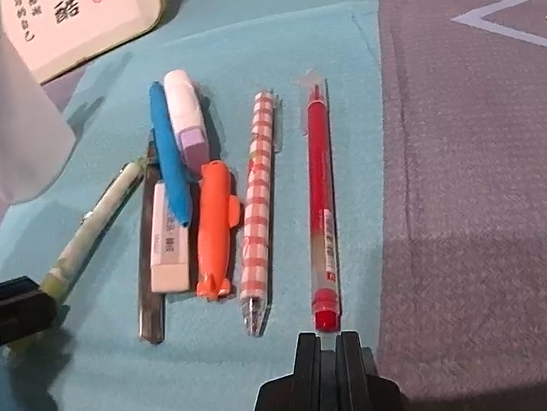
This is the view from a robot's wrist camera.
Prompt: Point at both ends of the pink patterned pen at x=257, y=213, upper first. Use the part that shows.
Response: x=265, y=91 and x=253, y=336

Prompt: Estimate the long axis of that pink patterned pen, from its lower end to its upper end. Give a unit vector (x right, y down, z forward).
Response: [0.02, -0.79, 0.61]

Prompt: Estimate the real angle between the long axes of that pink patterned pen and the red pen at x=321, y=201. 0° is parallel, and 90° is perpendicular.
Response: 1°

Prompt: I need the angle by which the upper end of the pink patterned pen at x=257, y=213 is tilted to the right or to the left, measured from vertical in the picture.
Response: 3° right

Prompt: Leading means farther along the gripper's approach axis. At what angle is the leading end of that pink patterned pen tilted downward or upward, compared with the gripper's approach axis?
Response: 42° up

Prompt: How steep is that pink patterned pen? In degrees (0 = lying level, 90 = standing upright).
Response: 0°

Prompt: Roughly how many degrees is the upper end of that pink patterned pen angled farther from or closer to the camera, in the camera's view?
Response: 40° farther

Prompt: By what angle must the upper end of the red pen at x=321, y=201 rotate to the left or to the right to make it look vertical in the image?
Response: turn it 2° right

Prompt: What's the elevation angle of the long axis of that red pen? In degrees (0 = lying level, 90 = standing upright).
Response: 0°

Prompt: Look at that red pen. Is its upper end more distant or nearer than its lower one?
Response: more distant

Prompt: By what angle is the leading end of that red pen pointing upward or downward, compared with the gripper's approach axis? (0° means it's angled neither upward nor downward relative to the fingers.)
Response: 42° up

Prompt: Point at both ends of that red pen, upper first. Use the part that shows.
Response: x=315, y=70 and x=327, y=332

